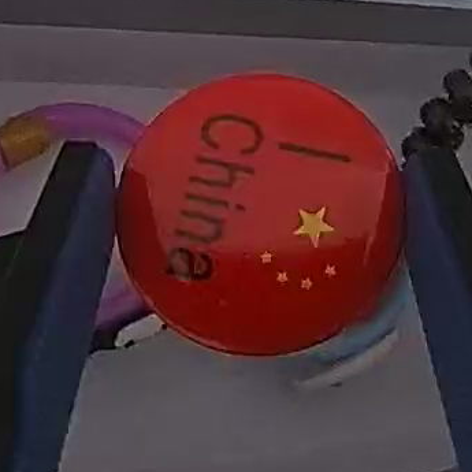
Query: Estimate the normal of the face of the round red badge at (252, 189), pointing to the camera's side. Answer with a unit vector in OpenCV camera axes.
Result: (-0.16, -0.19, -0.97)
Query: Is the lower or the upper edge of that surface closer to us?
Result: lower
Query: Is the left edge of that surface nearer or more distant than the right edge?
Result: more distant
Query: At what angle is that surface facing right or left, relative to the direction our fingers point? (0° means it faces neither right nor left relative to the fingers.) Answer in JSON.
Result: {"direction": "left", "degrees": 13}
